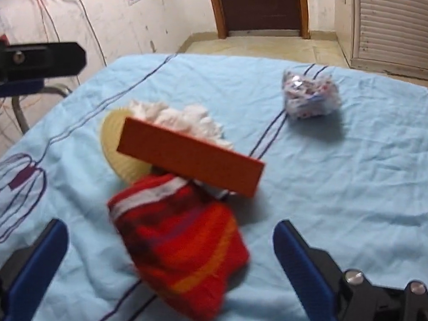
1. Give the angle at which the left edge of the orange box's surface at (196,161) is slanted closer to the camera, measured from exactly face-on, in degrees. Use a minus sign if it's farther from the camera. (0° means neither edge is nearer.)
5
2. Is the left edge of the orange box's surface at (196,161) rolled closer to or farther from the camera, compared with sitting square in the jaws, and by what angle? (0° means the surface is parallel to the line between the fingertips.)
Farther from the camera by 1°.
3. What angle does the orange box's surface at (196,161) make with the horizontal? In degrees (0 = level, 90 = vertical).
55°.
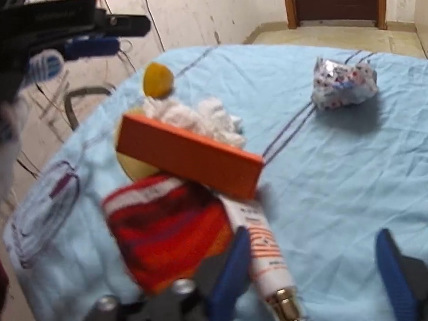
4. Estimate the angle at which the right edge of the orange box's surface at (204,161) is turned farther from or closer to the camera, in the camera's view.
Closer to the camera by 7°.
